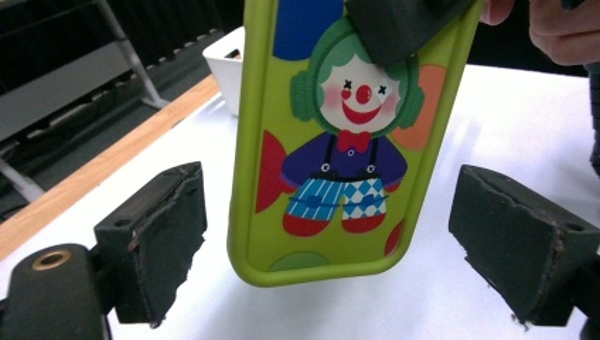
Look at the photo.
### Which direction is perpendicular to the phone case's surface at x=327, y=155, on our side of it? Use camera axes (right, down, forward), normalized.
(0.32, 0.36, -0.88)

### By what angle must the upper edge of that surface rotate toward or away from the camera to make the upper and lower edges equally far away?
Turn it away from the camera by 20°.

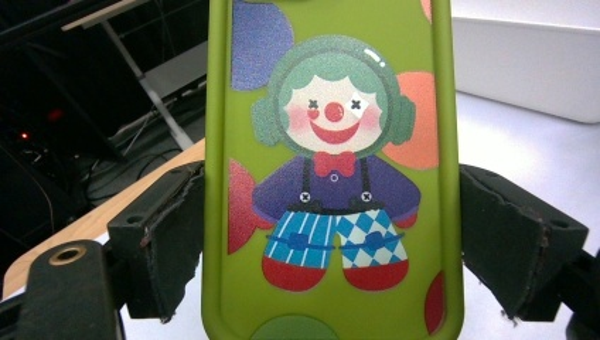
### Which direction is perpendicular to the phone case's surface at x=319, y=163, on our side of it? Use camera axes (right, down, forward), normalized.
(-0.02, -0.08, -1.00)

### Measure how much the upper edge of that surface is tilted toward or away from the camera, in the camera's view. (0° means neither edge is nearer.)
Away by 6°.

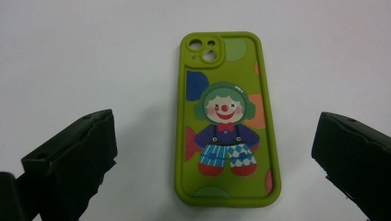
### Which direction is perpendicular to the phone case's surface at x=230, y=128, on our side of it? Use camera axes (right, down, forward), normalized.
(-0.04, -0.37, -0.93)

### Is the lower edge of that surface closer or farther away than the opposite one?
Closer.

